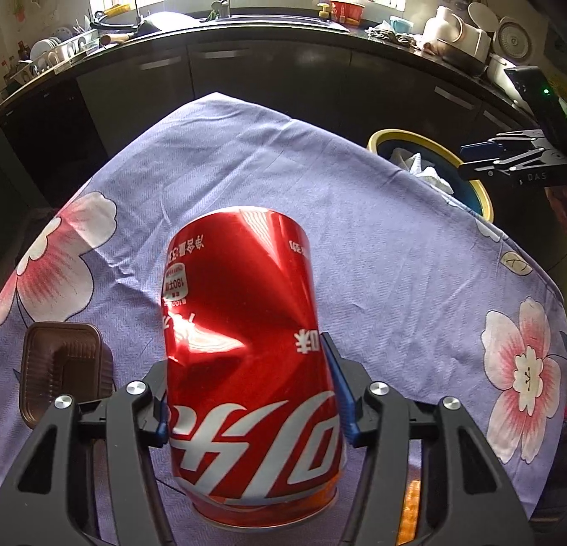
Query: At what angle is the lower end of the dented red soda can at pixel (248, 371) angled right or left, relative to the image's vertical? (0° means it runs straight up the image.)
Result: 5° right
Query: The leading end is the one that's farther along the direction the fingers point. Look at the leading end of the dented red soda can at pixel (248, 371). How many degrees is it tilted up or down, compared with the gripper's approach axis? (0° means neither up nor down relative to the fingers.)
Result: 46° up
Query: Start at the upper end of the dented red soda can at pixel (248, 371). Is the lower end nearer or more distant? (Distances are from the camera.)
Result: nearer
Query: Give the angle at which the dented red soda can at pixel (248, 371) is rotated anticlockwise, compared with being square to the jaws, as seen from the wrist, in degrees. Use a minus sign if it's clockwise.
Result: 7
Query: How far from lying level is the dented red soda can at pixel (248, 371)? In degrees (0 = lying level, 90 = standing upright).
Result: 0°
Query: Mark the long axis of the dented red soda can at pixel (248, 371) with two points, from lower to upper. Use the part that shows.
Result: (264, 529) and (236, 207)
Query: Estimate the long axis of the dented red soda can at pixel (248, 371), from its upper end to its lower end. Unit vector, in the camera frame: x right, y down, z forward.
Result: x=0.14, y=0.87, z=-0.47
